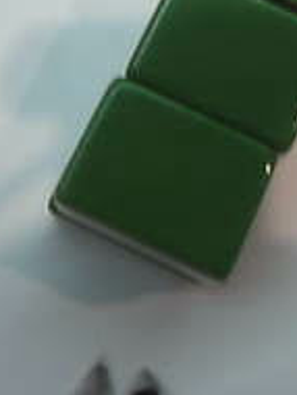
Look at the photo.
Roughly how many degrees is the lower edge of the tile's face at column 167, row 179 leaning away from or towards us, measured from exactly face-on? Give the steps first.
Normal (right, down, forward): x=0.04, y=-0.13, z=-0.99
Result: 9 degrees towards
